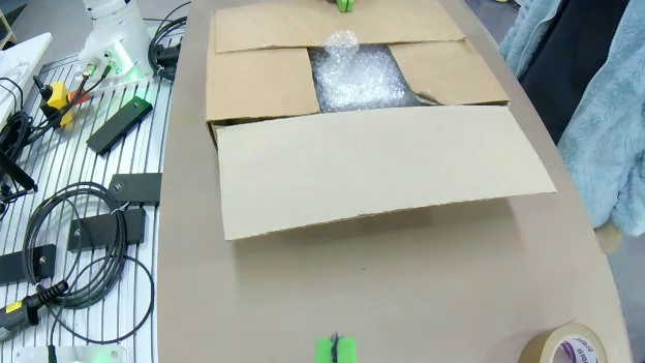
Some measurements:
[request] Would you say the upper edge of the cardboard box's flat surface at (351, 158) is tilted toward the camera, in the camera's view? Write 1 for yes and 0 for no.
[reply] 0
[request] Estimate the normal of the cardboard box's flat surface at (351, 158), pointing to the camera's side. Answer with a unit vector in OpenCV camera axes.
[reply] [0.04, -0.56, -0.83]
